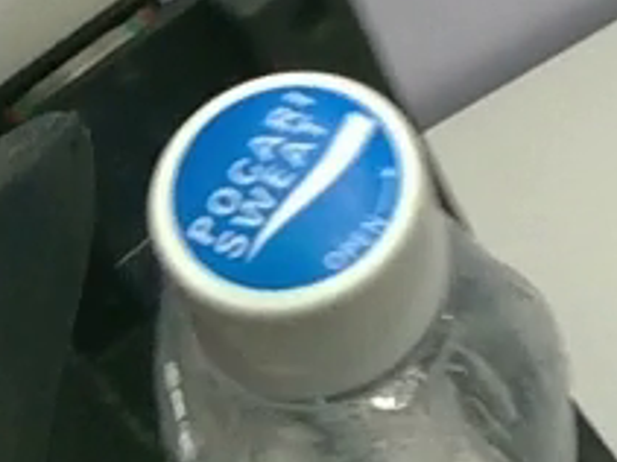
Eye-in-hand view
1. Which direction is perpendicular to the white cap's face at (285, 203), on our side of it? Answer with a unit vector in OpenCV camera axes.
x=-0.15, y=-0.42, z=-0.90
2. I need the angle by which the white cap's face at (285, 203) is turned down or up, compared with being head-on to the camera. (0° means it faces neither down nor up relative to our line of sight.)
26° up.
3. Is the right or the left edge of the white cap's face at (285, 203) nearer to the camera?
Right.
